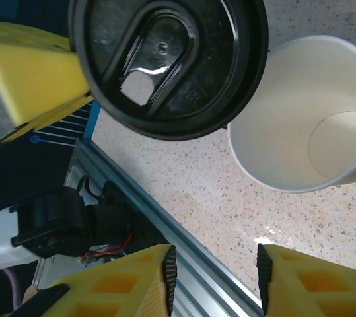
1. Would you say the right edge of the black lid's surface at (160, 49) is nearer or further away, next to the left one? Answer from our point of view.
nearer
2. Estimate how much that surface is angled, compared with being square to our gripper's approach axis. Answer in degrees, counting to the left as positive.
6
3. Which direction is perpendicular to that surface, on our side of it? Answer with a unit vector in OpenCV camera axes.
(-0.22, 0.40, -0.89)
